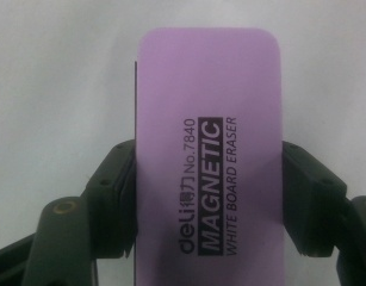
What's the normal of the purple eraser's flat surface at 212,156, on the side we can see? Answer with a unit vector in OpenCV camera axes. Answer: x=0.05, y=-0.01, z=-1.00
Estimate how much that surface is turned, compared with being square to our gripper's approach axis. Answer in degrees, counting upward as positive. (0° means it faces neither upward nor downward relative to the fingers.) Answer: 18
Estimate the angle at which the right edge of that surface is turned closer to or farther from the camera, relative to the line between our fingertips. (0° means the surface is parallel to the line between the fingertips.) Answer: Farther by 2 deg
